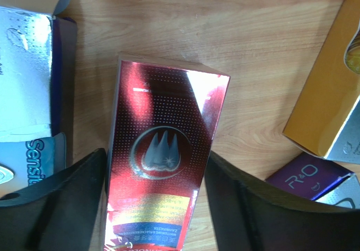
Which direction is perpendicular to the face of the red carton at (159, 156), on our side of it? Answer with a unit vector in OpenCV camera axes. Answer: x=0.21, y=0.34, z=-0.91
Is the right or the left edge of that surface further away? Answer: right
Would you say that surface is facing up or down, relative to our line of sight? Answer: down
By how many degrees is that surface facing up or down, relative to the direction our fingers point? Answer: up by 29 degrees
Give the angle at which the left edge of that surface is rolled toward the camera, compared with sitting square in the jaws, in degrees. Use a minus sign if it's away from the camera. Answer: 7
